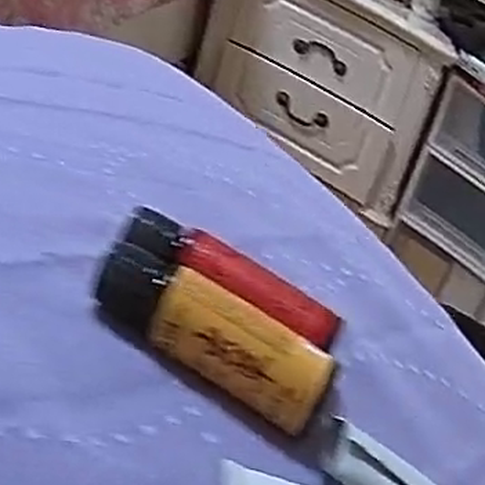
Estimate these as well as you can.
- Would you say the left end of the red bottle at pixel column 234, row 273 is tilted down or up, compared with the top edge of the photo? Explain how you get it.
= Ends: left column 127, row 218; right column 338, row 333
Result: Up
